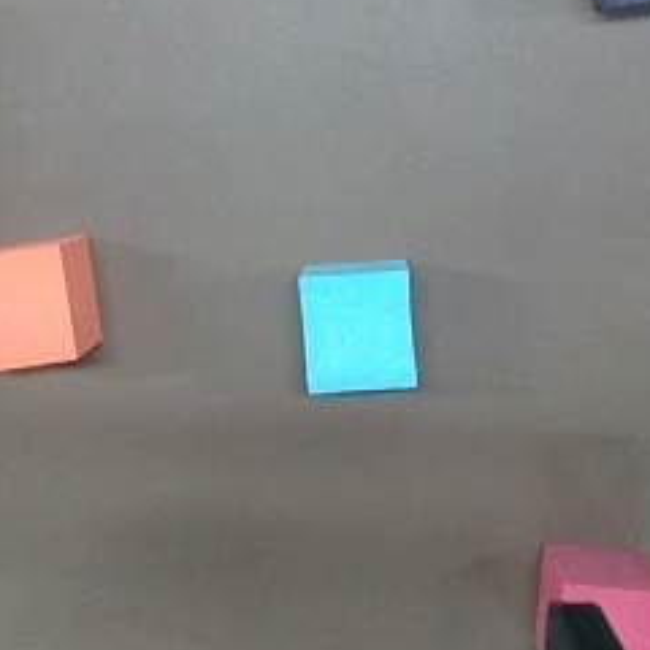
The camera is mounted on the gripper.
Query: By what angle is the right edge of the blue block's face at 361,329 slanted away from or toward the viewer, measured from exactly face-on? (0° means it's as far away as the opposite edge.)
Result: 0 degrees
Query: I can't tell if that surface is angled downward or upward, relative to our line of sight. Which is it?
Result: Downward
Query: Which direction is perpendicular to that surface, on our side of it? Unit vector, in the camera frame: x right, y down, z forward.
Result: (-0.03, 0.15, -0.99)
